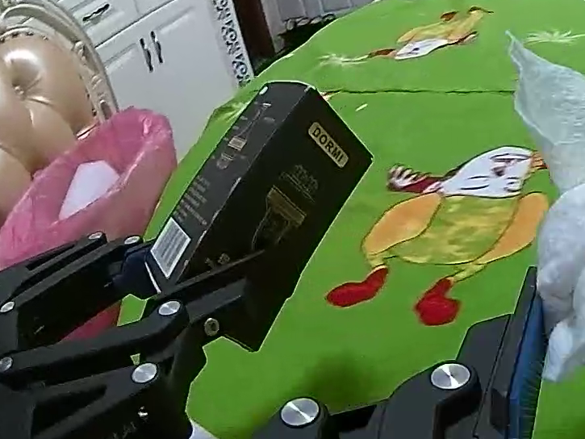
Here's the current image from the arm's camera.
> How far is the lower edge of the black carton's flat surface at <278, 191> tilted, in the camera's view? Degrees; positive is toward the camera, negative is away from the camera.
-7
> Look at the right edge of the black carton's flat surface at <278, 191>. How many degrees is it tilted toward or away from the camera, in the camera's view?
22 degrees away from the camera
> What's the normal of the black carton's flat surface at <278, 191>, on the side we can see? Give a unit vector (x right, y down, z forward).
(0.40, 0.15, -0.90)
